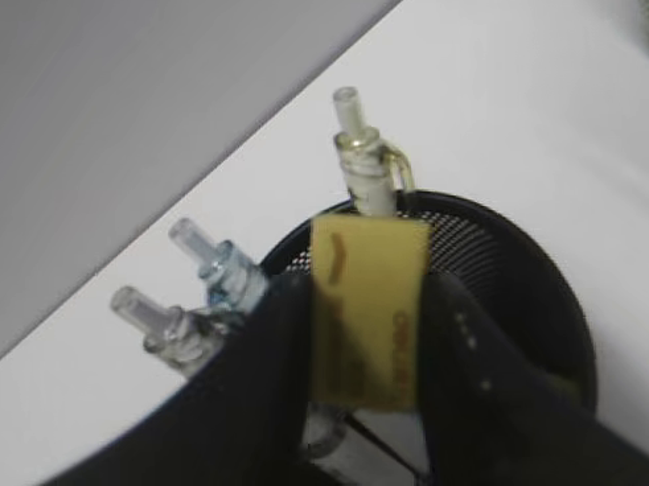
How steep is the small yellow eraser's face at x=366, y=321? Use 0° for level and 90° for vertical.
35°
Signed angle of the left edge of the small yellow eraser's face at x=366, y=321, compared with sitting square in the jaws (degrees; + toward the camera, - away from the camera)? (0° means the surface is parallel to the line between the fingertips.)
-2
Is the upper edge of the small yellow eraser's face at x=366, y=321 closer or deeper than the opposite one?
Closer
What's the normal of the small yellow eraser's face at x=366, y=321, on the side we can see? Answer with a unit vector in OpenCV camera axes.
(-0.09, 0.13, -0.99)
